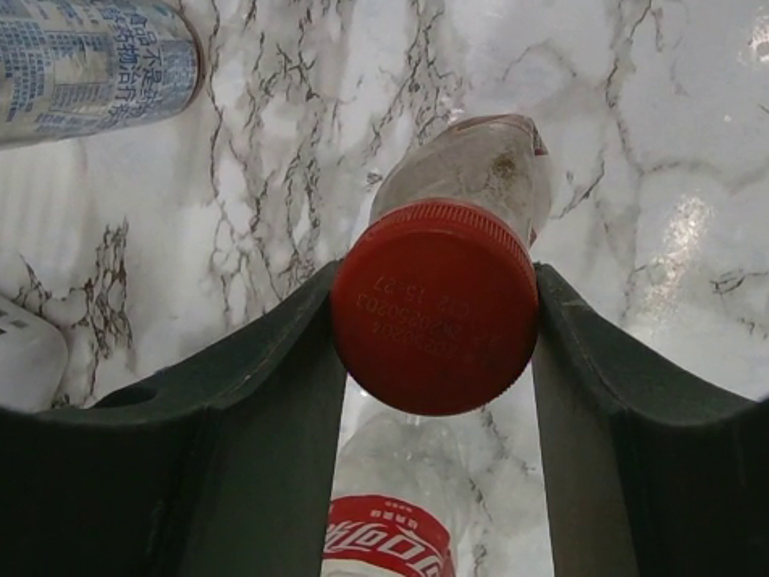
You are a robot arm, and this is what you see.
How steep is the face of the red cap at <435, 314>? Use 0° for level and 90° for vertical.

4 degrees

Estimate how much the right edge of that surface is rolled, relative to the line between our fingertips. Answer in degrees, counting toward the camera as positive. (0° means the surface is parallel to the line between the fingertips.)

2

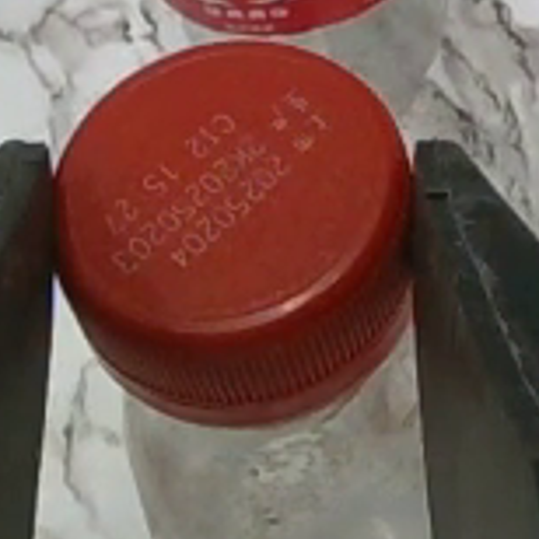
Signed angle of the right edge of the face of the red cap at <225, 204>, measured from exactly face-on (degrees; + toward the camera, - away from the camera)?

8

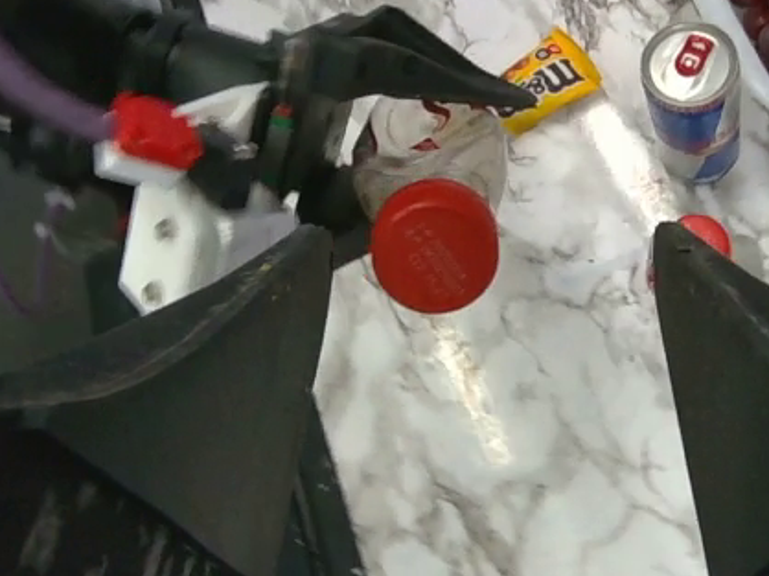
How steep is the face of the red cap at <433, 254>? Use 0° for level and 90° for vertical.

44 degrees

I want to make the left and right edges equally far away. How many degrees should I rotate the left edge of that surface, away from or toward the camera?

Turn it away from the camera by 4 degrees

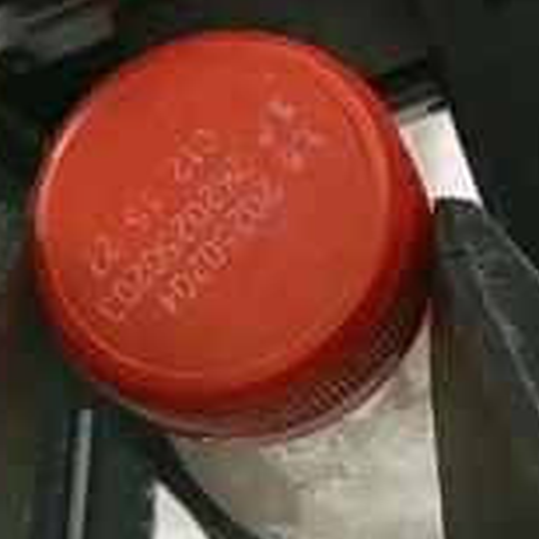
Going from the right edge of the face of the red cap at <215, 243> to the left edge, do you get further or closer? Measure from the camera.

Further

